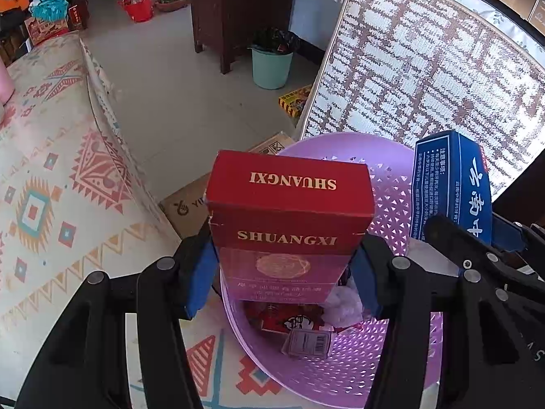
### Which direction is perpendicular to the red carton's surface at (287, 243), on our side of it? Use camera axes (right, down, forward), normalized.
[-0.06, 0.77, -0.63]

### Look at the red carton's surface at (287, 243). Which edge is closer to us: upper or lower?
Upper.

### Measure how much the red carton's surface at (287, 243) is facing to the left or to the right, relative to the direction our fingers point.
2 degrees left.

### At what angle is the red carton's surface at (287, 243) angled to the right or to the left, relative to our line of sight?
2 degrees left.

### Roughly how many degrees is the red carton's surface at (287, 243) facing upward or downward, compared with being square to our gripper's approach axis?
23 degrees down.

